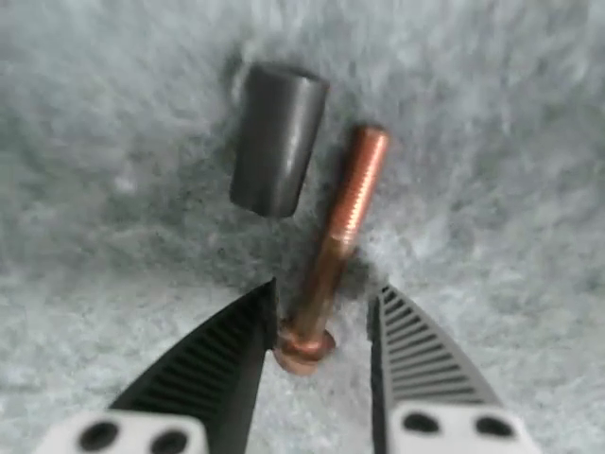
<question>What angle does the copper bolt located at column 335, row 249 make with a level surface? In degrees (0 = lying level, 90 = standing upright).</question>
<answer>3°.</answer>
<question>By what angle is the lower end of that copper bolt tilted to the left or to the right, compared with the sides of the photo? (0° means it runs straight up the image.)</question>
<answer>Left by 19°.</answer>
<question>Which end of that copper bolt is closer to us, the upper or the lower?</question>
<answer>Upper.</answer>
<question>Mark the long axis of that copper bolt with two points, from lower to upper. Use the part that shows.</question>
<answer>column 293, row 372 and column 377, row 127</answer>
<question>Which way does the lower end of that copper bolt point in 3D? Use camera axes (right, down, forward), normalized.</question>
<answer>(-0.27, 0.89, 0.36)</answer>
